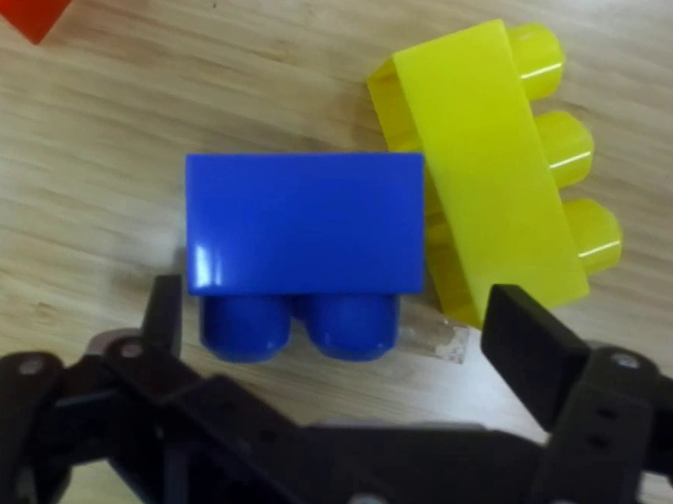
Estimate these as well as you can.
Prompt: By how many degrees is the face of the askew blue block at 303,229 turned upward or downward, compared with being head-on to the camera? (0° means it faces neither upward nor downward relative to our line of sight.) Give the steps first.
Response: Normal (right, down, forward): x=0.15, y=0.05, z=-0.99
Result: 0°.

